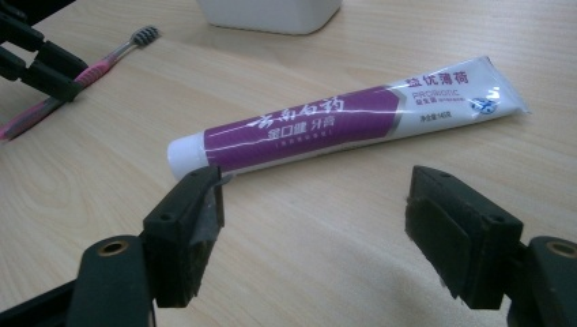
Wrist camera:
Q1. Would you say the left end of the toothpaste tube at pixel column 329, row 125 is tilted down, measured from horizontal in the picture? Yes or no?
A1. yes

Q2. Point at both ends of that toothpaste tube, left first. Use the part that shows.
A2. column 168, row 160 and column 523, row 82

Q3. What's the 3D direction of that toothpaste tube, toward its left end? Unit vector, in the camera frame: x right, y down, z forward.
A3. [-0.98, 0.21, 0.02]

